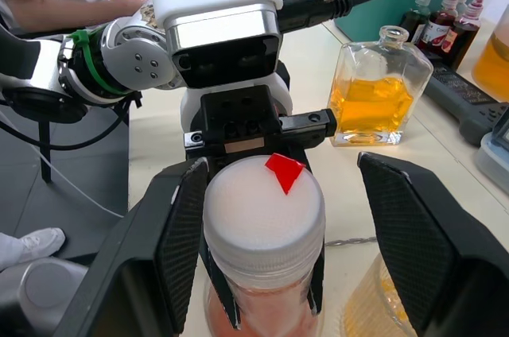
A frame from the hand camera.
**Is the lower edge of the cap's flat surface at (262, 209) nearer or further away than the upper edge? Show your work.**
Normal (right, down, forward): (-0.10, -0.58, -0.81)
Result: Nearer

